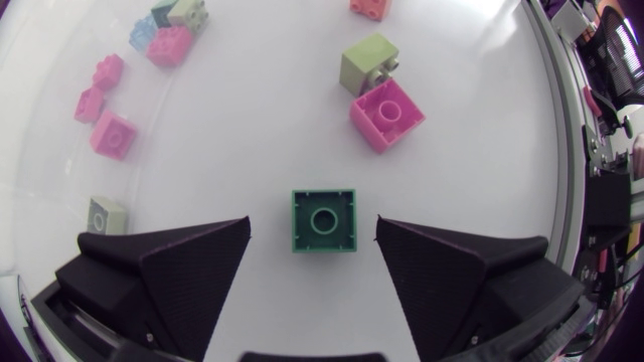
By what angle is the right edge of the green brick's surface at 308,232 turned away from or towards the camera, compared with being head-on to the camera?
5° towards the camera
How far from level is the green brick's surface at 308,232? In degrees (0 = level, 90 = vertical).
2°
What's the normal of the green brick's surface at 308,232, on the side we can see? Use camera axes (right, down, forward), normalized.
(-0.02, -0.11, -0.99)
